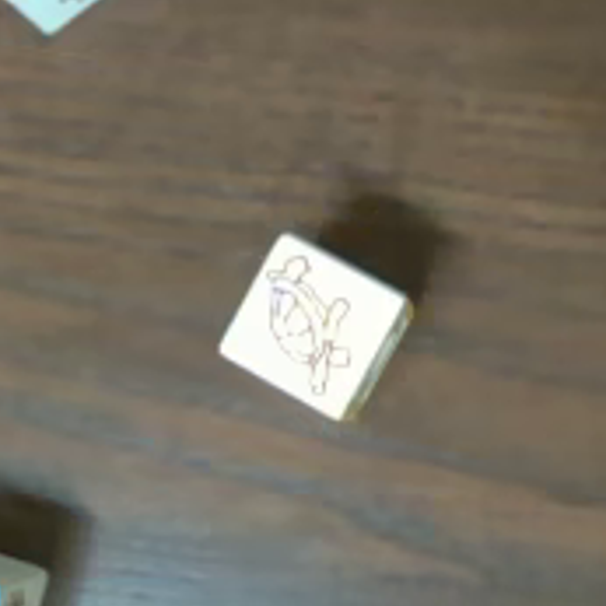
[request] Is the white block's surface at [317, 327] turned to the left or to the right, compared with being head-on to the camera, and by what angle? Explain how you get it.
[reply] Normal (right, down, forward): (-0.17, -0.09, -0.98)
Result: 9° to the left
